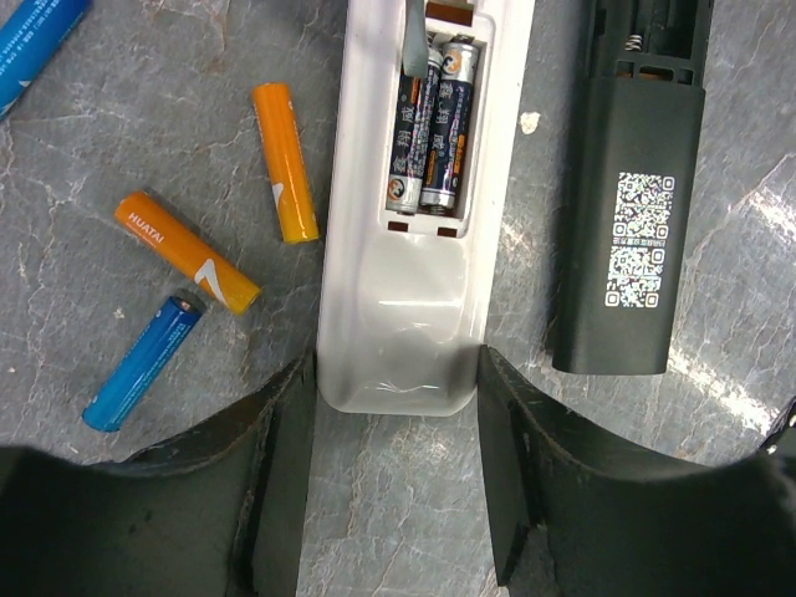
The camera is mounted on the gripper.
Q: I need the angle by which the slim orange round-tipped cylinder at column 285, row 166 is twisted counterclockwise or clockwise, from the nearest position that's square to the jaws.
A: CCW by 12°.
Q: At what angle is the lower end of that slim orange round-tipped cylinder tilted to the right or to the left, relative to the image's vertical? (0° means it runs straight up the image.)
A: Right by 12°.
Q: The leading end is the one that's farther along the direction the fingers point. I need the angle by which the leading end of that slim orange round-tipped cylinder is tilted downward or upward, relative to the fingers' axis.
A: Up by 52°.
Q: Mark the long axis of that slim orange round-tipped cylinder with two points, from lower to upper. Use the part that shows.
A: column 301, row 241 and column 268, row 84
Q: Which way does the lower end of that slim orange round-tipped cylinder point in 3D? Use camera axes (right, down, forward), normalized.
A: [0.17, 0.96, 0.20]
